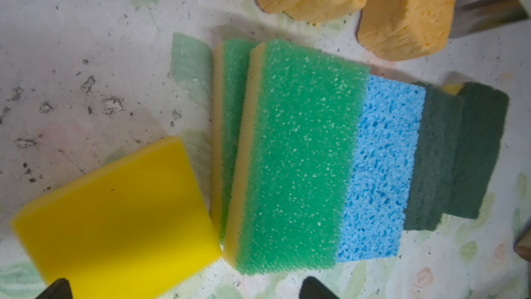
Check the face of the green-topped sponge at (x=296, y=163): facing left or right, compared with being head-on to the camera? Right.
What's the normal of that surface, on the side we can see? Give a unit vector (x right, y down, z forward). [0.58, 0.09, -0.81]
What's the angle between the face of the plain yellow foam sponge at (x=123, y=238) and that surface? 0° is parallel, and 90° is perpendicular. 2 deg.
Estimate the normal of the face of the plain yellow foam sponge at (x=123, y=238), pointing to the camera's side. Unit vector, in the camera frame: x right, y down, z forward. [0.60, 0.07, -0.79]
